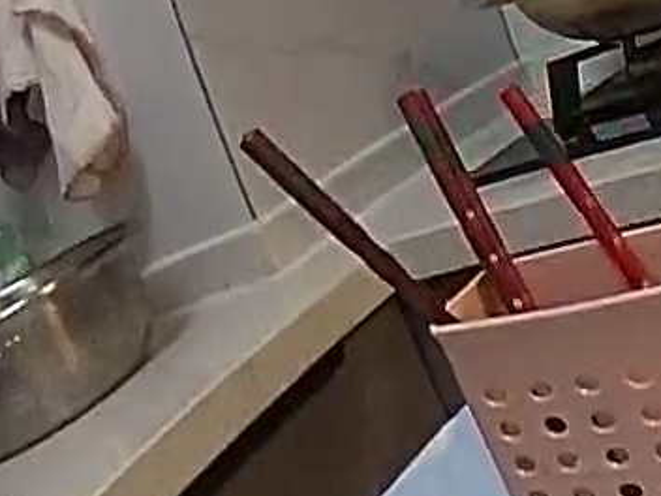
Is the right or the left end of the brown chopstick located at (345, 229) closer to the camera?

the left end

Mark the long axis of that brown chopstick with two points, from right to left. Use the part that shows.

(448, 324) and (244, 134)

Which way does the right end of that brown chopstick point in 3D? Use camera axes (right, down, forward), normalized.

[0.74, 0.65, 0.18]

